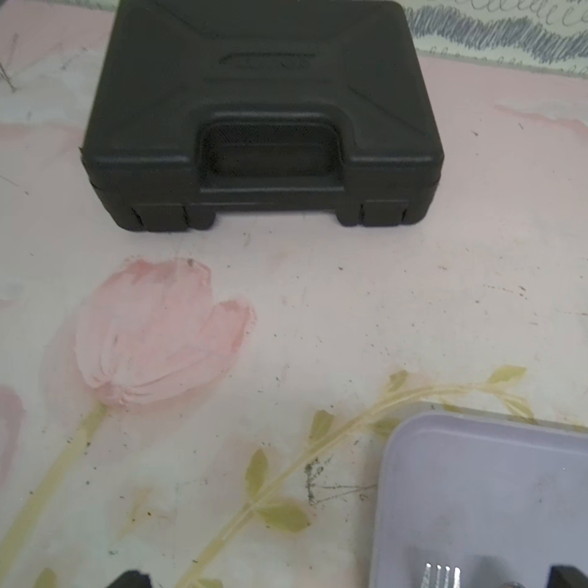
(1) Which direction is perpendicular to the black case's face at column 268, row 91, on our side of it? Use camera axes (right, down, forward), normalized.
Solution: x=-0.05, y=-0.56, z=-0.83
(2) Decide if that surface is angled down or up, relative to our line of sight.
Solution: up
